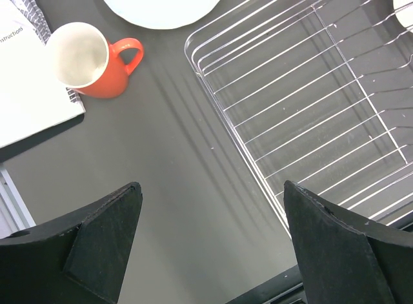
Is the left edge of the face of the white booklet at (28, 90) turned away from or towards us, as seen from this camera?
Away from us.
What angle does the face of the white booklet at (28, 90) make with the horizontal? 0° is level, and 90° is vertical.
2°.
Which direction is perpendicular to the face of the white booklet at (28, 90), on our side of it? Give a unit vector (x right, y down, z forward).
(-0.08, 0.01, -1.00)
